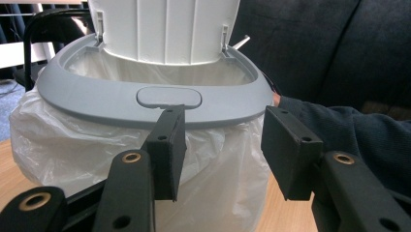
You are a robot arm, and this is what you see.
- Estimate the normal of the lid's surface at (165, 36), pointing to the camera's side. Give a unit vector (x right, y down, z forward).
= x=0.19, y=0.41, z=-0.89
